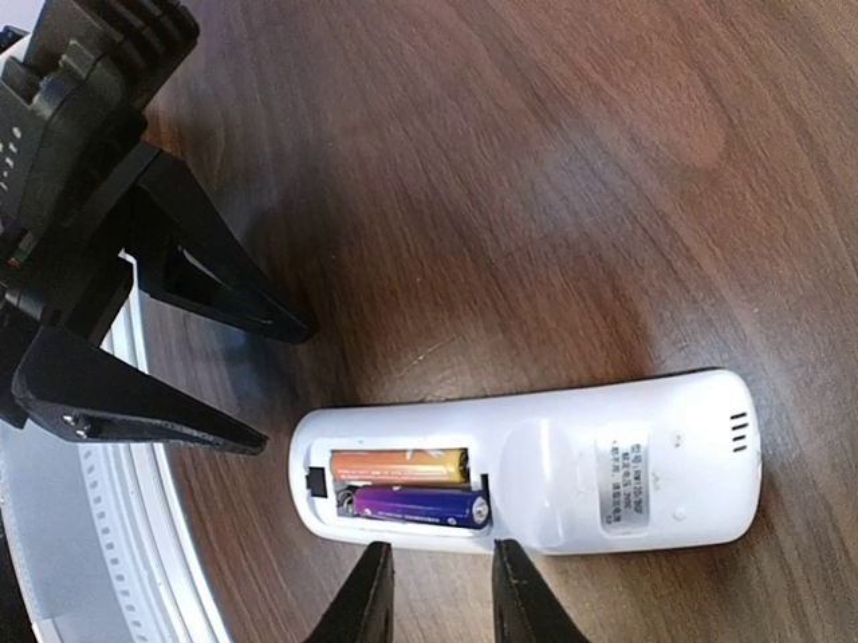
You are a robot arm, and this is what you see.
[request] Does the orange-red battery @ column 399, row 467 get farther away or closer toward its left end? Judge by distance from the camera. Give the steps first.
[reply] Ends: left column 331, row 464; right column 468, row 468
Axis, right to left (right, down, forward): x=-0.90, y=0.13, z=0.42
Result: Farther away
